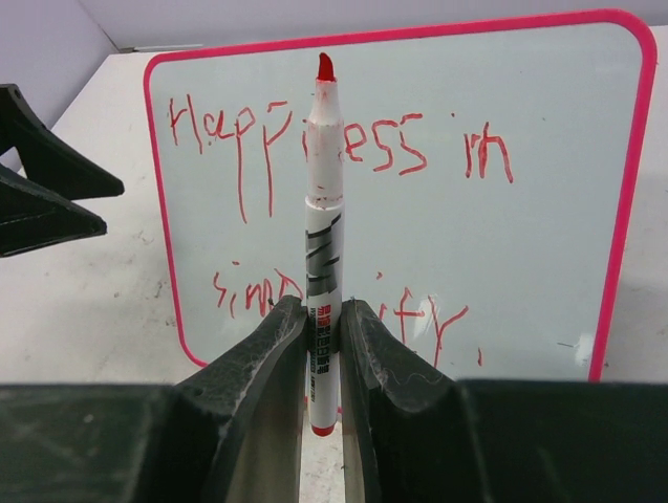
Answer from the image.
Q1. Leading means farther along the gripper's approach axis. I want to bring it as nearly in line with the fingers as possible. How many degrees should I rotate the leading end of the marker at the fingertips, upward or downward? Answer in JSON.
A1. {"turn": "down", "degrees": 65}

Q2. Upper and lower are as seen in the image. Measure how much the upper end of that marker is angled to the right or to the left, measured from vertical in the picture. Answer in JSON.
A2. {"direction": "none", "degrees": 0}

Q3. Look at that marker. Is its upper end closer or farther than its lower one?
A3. Closer.

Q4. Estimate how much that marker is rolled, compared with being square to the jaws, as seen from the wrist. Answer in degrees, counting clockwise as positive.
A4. 0

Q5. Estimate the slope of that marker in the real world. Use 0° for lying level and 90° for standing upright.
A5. 54°.

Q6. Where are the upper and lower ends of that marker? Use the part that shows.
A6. x=325, y=53 and x=324, y=435

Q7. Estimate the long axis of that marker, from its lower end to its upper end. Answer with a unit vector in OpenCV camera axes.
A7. [0.01, -0.90, -0.43]

